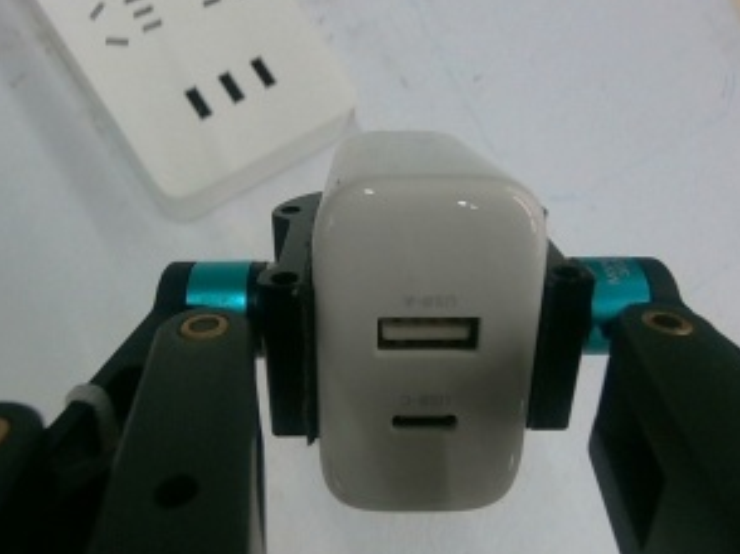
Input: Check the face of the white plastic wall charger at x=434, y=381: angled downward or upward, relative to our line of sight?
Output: down
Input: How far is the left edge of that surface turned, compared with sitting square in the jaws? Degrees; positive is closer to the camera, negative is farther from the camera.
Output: -1
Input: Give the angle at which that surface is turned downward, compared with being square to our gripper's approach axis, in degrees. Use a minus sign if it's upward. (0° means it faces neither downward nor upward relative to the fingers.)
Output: 1
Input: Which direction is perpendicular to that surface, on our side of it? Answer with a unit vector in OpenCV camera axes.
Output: (0.01, 0.34, -0.94)
